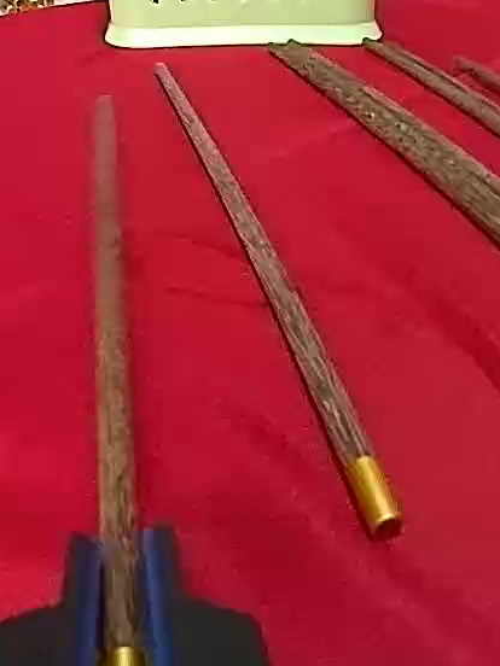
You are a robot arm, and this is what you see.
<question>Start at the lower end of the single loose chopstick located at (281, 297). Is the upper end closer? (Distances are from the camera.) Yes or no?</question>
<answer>no</answer>
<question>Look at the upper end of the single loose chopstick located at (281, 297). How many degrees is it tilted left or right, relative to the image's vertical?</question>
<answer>left by 26 degrees</answer>
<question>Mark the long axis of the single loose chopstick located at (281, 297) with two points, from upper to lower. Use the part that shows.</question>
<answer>(160, 63) and (388, 537)</answer>
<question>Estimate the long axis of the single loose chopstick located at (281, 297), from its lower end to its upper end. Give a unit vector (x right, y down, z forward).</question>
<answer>(-0.25, -0.62, 0.74)</answer>
